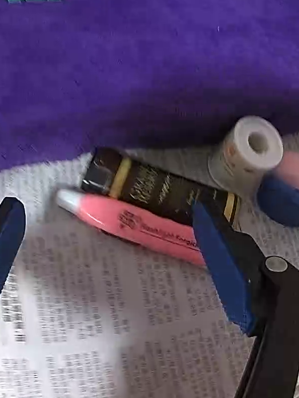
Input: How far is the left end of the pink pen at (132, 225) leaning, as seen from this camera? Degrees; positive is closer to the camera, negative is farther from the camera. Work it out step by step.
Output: Ends: left (56, 194); right (210, 251)
Axis, right to left (right, down, forward): x=-0.94, y=-0.35, z=-0.05
Result: 2
